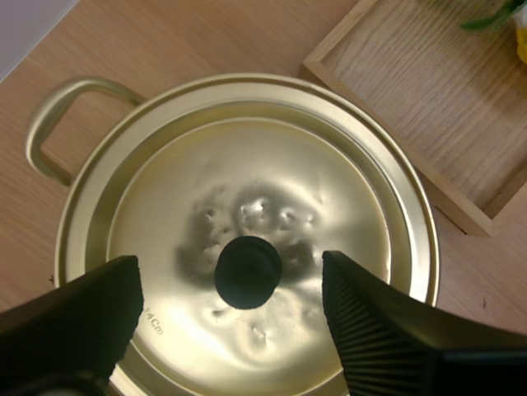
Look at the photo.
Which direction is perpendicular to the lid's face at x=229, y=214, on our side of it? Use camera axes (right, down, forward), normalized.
x=0.05, y=-0.02, z=-1.00
